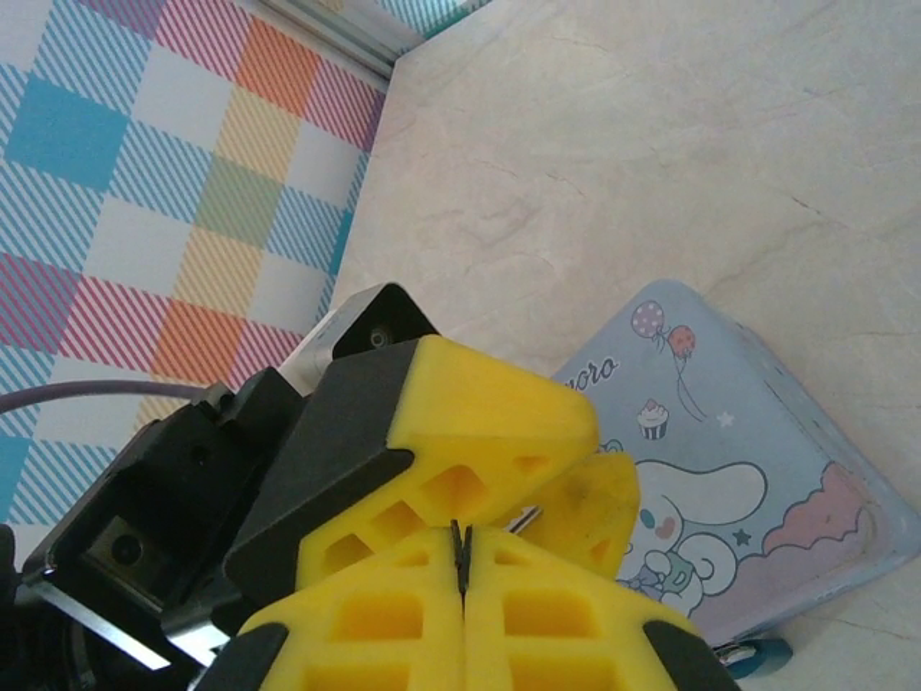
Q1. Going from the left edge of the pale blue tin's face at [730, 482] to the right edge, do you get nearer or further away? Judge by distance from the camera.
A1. Nearer.

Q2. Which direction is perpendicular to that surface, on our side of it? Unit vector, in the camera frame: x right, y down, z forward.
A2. [-0.75, -0.23, -0.62]

